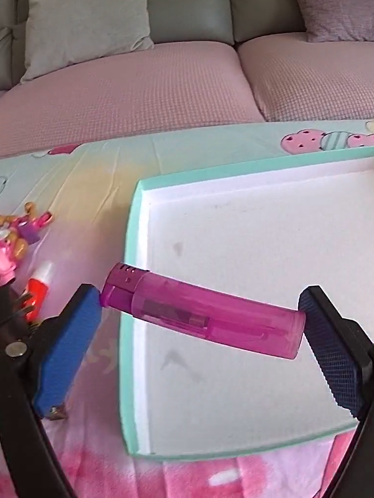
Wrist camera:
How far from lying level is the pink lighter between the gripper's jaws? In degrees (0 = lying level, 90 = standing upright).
7°
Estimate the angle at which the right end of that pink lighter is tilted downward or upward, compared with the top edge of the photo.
Downward by 16°
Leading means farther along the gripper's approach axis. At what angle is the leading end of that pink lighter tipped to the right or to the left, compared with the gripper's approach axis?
To the left by 73°
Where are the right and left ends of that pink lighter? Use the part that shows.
(x=301, y=338) and (x=105, y=281)
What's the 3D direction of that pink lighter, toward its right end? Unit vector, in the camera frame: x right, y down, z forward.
x=0.94, y=0.26, z=-0.23
